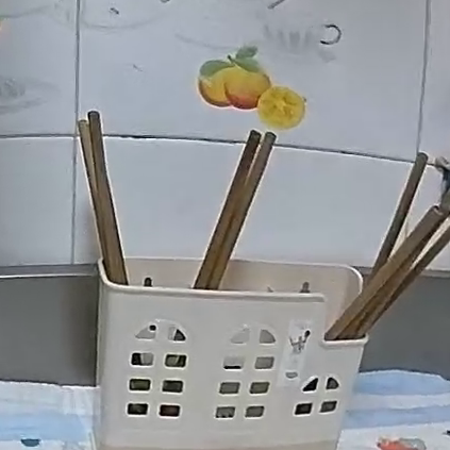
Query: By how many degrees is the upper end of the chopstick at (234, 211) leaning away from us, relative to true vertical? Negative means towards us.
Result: 0
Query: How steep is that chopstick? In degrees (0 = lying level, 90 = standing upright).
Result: 76°
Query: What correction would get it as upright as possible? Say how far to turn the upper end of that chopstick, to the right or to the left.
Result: Turn it left by 14°
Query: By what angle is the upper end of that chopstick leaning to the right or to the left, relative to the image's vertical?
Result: Right by 20°
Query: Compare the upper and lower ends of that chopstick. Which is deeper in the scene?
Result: Lower
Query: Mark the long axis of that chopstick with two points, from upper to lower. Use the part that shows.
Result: (264, 130) and (204, 292)
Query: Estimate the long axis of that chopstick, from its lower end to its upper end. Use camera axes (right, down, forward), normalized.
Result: (0.35, -0.91, -0.23)
